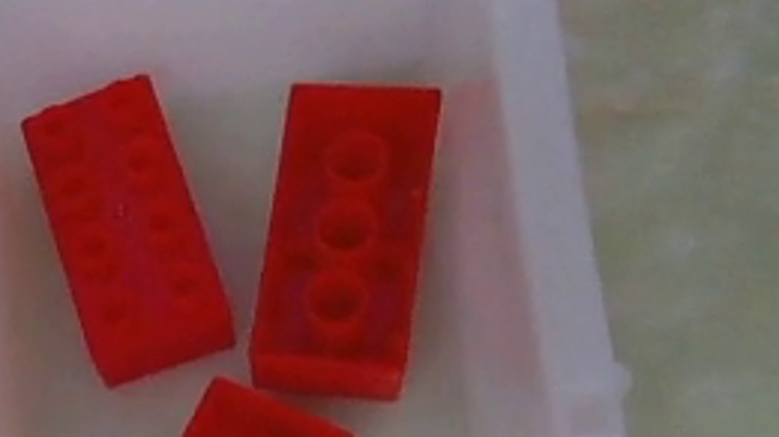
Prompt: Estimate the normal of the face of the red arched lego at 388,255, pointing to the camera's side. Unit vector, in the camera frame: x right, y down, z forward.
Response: [-0.08, -0.45, -0.89]

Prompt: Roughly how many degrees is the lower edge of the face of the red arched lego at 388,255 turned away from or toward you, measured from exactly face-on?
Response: Toward me by 25°

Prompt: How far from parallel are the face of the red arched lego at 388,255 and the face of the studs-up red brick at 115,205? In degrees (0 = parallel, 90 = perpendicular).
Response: 6°

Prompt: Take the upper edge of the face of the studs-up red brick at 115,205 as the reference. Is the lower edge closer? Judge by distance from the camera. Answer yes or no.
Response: Yes

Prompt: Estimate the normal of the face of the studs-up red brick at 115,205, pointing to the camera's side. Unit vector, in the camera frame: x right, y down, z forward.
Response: [0.02, -0.44, -0.90]

